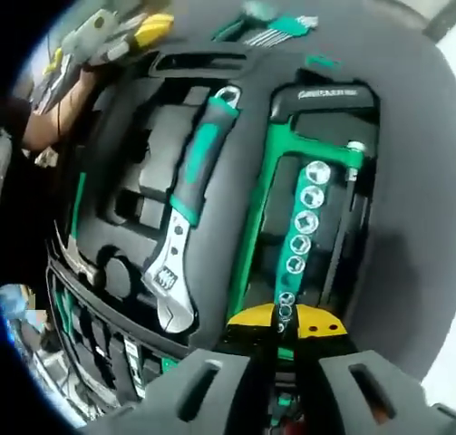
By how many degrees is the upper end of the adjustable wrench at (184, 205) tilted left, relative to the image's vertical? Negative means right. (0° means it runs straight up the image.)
-16
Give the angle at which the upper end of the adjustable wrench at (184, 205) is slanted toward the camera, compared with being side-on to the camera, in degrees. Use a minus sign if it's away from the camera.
3
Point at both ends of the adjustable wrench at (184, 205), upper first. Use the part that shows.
(234, 86) and (165, 332)
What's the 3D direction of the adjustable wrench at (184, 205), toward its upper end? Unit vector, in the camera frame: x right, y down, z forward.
x=0.28, y=-0.96, z=-0.03
